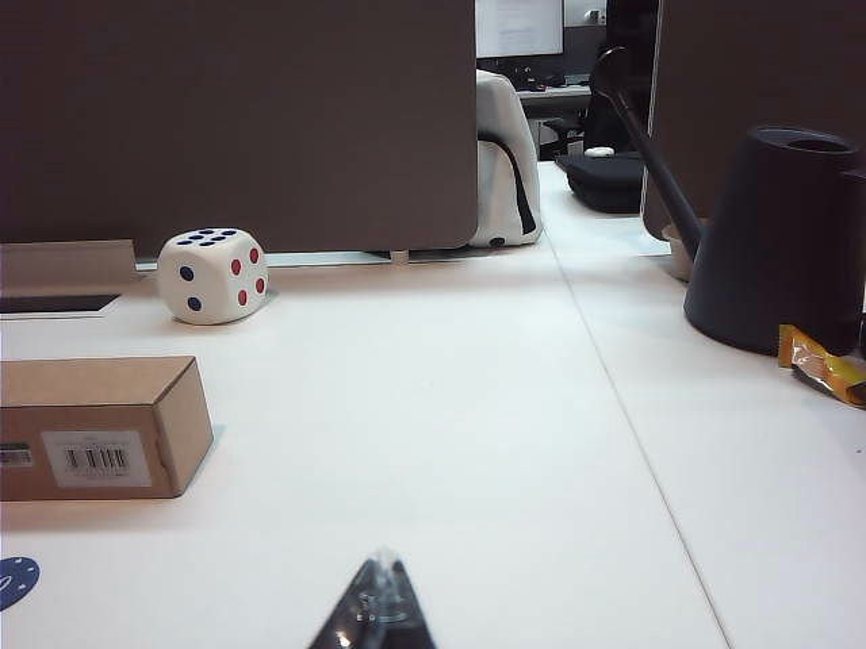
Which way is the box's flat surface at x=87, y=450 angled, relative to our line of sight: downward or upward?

downward

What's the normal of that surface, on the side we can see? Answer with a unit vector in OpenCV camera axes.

x=-0.04, y=0.36, z=-0.93

